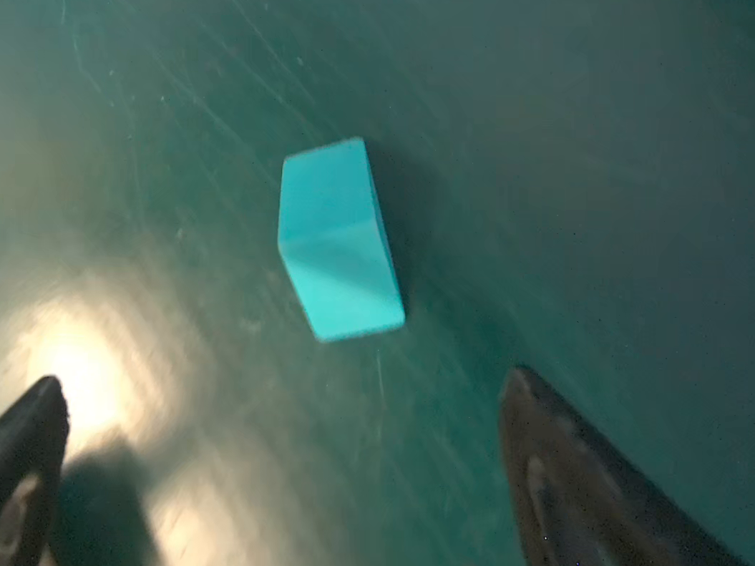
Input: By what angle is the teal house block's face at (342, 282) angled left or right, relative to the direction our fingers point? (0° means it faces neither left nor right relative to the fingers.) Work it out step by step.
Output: Normal (right, down, forward): x=0.16, y=0.76, z=-0.63
Fingers: x=-0.18, y=-0.69, z=0.70
Result: 0°.
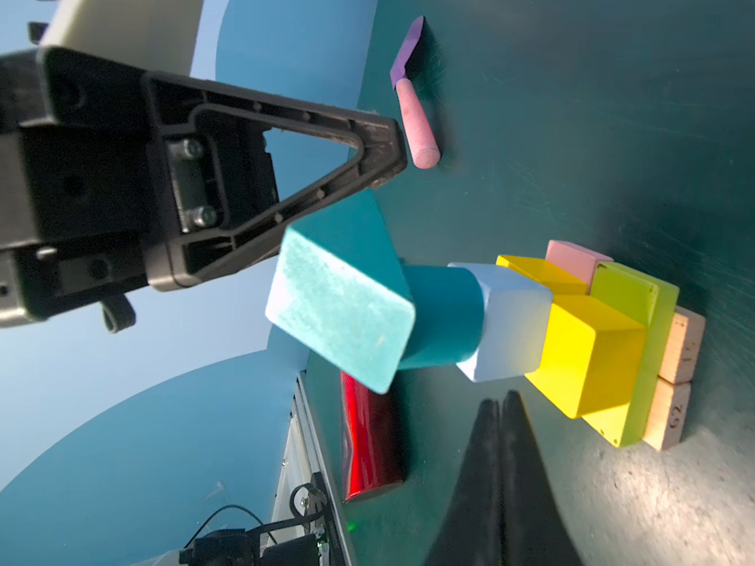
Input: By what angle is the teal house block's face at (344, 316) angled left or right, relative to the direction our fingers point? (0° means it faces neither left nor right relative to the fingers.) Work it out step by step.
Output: Normal (right, down, forward): x=-0.46, y=0.31, z=-0.83
Fingers: x=0.23, y=-0.62, z=0.75
Result: Left by 13°.
